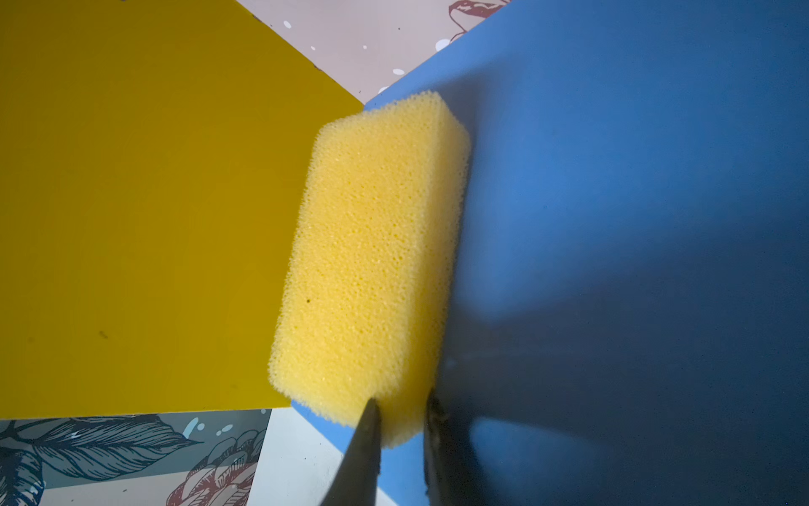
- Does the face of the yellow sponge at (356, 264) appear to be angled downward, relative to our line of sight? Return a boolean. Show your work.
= Normal (right, down, forward): (-0.54, -0.21, -0.81)
Result: False
